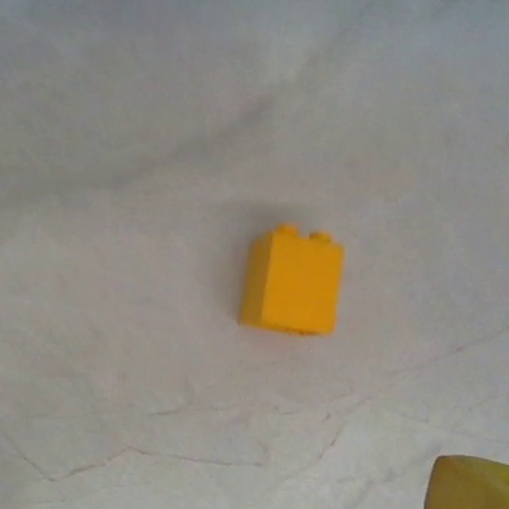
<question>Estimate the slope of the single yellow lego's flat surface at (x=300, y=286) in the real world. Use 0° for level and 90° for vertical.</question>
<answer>1°</answer>
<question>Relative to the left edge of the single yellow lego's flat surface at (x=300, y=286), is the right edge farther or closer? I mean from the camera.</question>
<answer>farther</answer>
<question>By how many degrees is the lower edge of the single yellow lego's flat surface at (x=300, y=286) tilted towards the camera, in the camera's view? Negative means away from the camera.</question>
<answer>6</answer>
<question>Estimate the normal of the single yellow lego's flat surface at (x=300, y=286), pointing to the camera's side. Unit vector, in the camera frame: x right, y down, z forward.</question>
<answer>[0.29, -0.15, -0.95]</answer>
